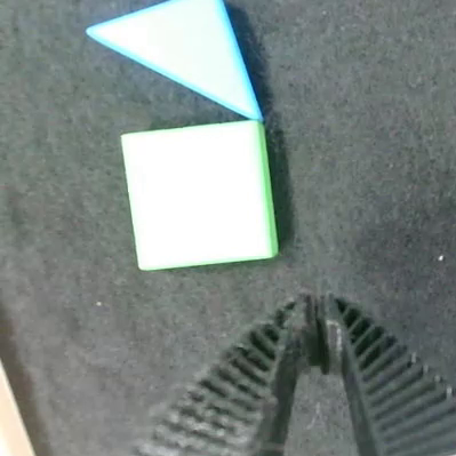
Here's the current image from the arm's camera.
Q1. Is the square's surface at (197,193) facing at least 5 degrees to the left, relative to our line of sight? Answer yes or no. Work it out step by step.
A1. Normal (right, down, forward): (-0.30, 0.07, -0.95)
Result: Yes

